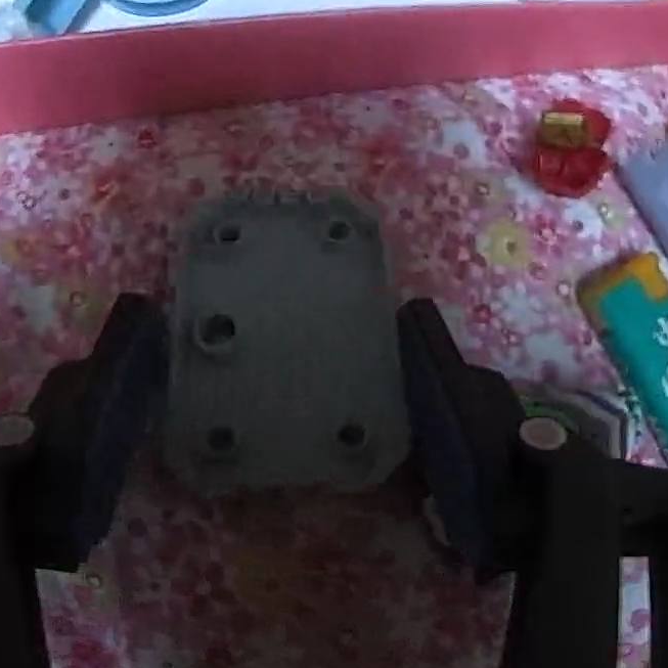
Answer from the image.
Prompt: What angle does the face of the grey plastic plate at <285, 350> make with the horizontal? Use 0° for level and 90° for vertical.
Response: 2°

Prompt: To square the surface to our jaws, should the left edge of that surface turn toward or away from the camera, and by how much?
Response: turn it 1° toward the camera

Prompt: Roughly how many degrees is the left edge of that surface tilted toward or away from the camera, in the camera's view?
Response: 1° toward

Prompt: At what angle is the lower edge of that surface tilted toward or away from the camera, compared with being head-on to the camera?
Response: 22° toward

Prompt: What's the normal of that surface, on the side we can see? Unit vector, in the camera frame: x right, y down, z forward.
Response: x=0.08, y=-0.40, z=-0.91

